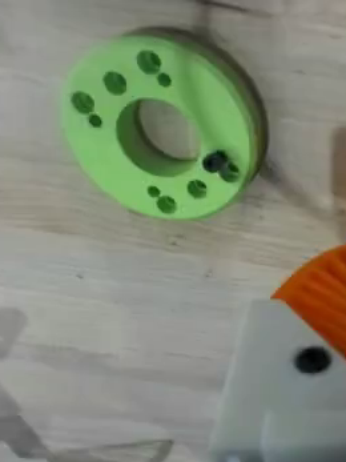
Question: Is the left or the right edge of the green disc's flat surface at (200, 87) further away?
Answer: Left.

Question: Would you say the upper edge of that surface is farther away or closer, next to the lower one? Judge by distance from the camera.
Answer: Closer.

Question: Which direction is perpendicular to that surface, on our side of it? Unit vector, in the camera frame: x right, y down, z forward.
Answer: (-0.34, 0.51, -0.79)

